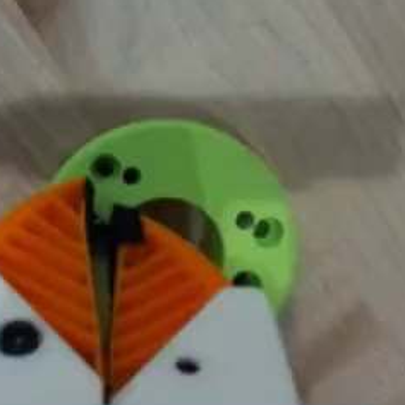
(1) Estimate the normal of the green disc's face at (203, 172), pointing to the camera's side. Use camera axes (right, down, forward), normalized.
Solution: [0.20, -0.04, -0.98]
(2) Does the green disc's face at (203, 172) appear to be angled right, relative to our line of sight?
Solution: yes
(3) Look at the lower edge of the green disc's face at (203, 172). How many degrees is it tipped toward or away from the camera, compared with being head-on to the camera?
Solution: toward the camera by 5 degrees
